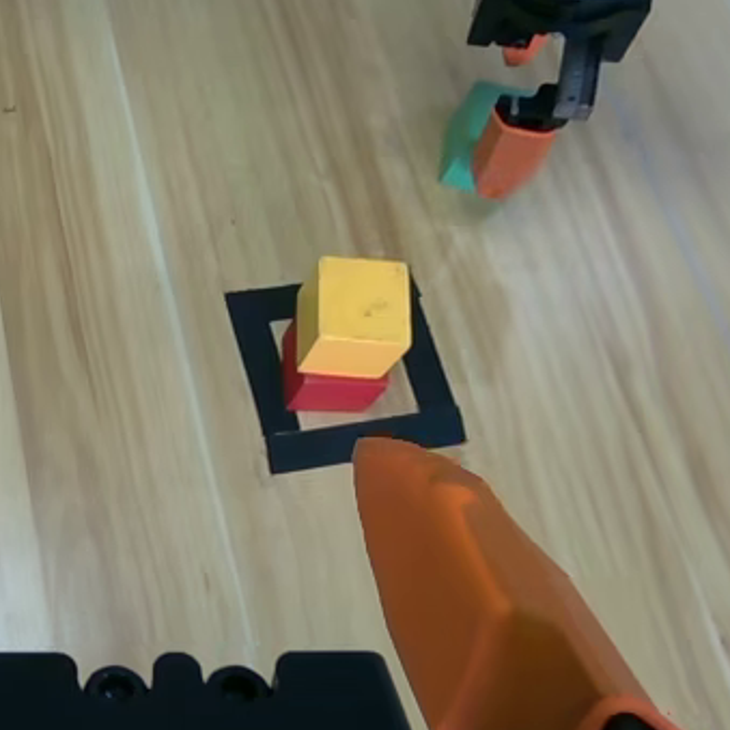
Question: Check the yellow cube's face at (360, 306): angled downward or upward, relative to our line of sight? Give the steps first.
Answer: Normal (right, down, forward): (0.26, -0.39, -0.88)
Result: Up

